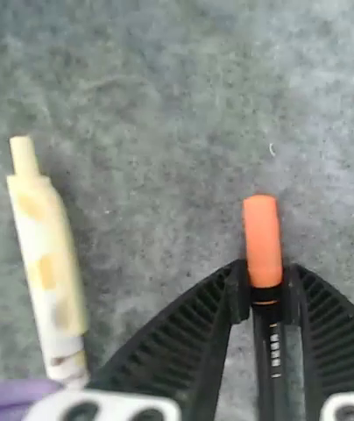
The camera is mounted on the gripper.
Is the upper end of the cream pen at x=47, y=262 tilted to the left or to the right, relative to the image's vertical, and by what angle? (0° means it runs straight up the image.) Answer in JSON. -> {"direction": "left", "degrees": 11}
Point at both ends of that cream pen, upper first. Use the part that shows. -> x=24, y=136 and x=72, y=388
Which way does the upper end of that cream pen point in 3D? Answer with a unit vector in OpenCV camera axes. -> (-0.14, -0.99, -0.07)
